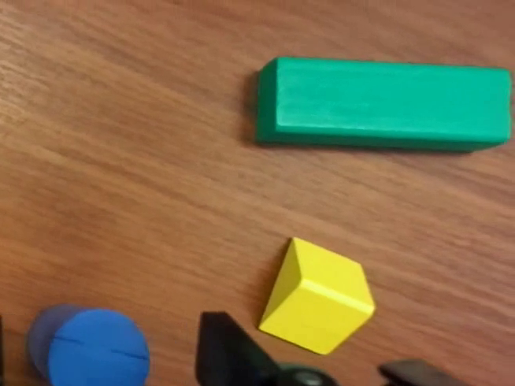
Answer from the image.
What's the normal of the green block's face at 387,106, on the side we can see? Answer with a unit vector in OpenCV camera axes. x=0.42, y=-0.20, z=-0.89
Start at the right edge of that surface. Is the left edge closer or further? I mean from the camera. Closer
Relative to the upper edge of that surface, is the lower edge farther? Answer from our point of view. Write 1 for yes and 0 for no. 0
